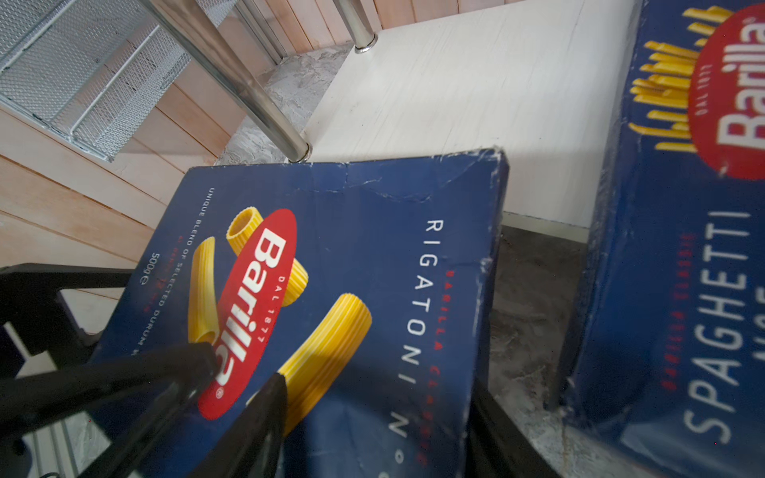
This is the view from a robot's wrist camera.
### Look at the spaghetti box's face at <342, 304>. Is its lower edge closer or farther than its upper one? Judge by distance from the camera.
closer

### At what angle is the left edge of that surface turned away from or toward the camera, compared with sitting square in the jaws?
25 degrees away

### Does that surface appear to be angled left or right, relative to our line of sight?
left

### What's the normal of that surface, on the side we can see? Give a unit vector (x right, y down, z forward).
x=-0.36, y=-0.40, z=-0.85

